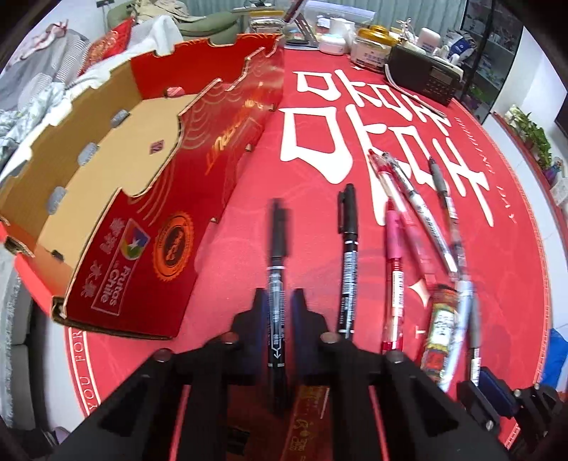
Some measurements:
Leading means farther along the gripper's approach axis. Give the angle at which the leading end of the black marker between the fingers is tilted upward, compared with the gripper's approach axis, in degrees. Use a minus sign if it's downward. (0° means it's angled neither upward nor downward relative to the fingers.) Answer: 49
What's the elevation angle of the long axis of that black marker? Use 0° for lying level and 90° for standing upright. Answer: 0 deg.
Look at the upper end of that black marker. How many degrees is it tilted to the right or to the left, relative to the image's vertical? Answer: 1 deg to the right.
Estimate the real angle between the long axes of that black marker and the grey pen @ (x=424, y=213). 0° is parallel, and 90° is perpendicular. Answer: 18 deg.
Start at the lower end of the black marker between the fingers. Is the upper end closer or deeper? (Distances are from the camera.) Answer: Deeper.
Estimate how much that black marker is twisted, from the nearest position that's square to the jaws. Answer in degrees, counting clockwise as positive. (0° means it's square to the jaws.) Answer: 1
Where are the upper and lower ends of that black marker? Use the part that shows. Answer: (x=278, y=199) and (x=275, y=413)
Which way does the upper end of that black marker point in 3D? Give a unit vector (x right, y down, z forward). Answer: (0.00, -0.88, 0.48)
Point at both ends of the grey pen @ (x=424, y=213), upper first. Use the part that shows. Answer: (x=383, y=153) and (x=456, y=278)
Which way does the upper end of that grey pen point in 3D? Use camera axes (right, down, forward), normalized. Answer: (-0.30, -0.85, 0.44)
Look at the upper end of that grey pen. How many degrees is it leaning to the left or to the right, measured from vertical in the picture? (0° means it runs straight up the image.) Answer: 30 deg to the left.
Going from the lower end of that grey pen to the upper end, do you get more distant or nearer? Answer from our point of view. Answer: More distant.
